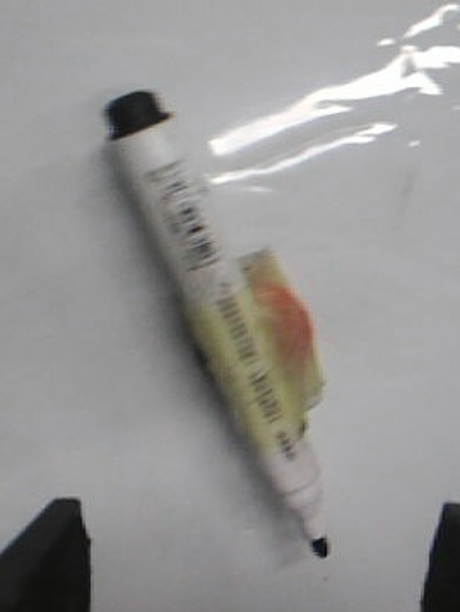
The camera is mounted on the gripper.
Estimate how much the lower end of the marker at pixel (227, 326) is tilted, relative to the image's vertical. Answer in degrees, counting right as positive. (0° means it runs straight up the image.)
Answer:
24
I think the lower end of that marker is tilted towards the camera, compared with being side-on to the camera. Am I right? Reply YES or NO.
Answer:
NO
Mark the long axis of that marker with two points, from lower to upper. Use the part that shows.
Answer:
(327, 555) and (126, 95)
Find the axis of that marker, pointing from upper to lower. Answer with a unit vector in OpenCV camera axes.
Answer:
x=0.37, y=0.86, z=0.34
